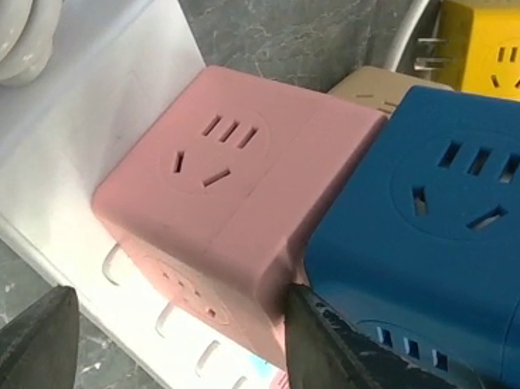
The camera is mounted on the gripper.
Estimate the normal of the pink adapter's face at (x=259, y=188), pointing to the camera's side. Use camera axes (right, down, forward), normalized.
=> x=-0.23, y=-0.58, z=-0.78
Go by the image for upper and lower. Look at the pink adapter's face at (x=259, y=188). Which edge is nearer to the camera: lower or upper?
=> the lower edge
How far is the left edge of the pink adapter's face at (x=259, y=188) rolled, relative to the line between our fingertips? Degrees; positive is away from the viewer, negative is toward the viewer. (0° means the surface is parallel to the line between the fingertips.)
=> 19
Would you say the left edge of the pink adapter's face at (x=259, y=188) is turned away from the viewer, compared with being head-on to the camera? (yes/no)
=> yes
